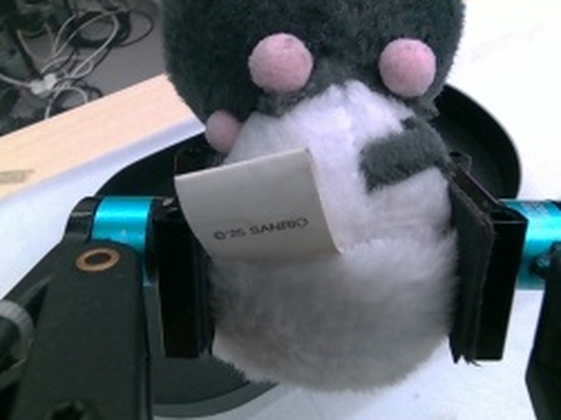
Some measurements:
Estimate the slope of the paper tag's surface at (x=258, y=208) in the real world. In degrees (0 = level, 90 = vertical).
71 degrees
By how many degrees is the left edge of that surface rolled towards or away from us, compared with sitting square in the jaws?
12 degrees away from us
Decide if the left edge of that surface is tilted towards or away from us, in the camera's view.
Away from us
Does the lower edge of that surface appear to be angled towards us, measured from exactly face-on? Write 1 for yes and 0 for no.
0
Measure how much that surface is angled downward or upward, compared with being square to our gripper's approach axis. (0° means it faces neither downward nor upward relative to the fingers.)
12 degrees downward
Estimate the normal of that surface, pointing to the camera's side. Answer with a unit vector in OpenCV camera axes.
[-0.19, 0.58, -0.79]
